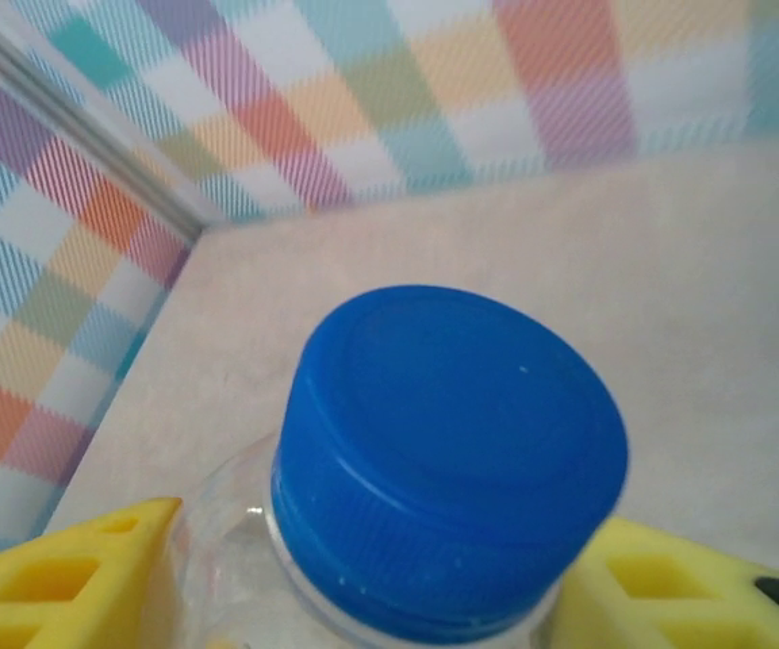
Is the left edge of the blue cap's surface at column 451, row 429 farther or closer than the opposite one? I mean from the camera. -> Closer
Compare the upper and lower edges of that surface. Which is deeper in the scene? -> Upper
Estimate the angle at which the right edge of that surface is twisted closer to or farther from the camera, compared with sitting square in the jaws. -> Farther by 7°
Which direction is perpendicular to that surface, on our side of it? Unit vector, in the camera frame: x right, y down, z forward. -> [0.18, -0.69, -0.70]
